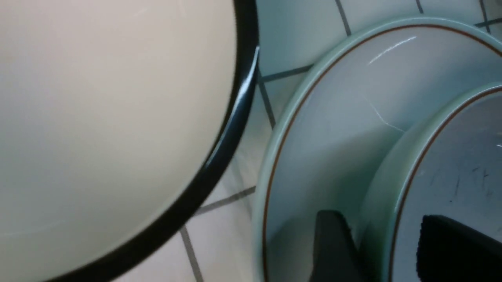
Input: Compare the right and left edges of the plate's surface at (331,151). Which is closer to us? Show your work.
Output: Normal (right, down, forward): [0.45, 0.03, -0.89]
Result: Left
